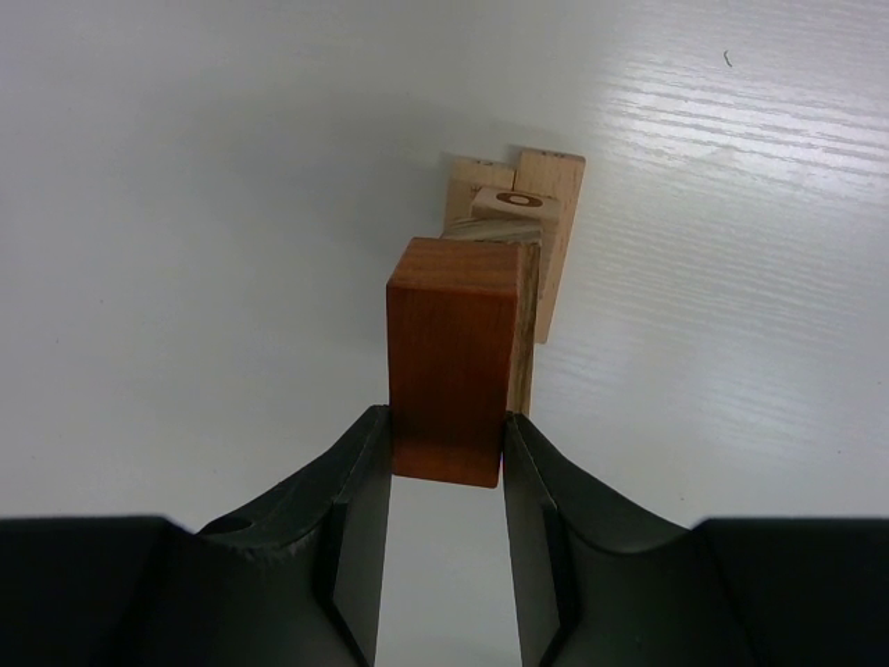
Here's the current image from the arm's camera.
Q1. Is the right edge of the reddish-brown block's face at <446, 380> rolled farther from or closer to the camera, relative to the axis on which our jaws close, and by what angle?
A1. 8 degrees closer

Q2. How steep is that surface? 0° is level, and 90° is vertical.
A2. 5 degrees

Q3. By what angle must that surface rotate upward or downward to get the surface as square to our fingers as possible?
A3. turn it 19 degrees down

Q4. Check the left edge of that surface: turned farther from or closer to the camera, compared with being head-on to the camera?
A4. farther

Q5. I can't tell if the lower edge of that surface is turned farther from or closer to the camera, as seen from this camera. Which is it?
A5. farther

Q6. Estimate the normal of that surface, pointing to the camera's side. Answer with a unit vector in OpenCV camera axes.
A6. (-0.14, 0.48, -0.87)

